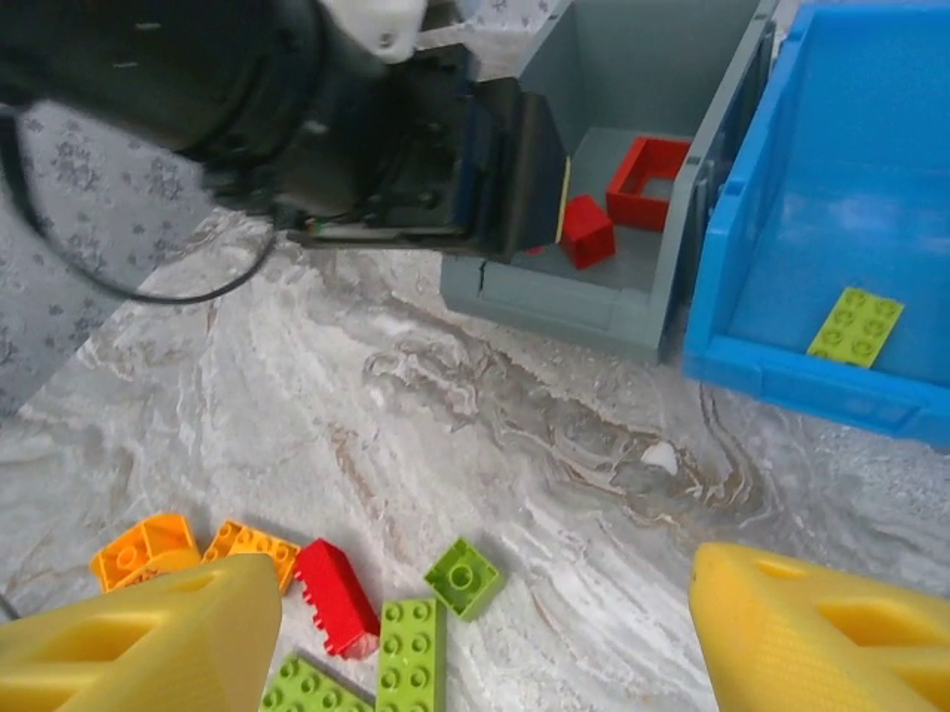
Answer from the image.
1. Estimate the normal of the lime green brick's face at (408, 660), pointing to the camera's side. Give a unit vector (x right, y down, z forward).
x=-0.26, y=-0.55, z=-0.79
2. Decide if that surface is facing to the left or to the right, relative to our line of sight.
left
